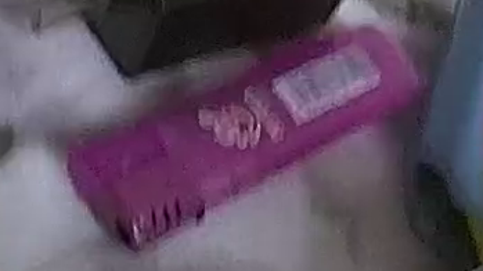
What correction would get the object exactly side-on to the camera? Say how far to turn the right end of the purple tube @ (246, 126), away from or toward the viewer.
Turn it 39 deg toward the viewer.
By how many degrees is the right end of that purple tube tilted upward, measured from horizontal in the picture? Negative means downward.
28
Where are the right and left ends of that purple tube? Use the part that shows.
(402, 43) and (88, 212)
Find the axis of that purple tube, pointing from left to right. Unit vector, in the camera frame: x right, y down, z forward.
(0.71, -0.39, 0.59)
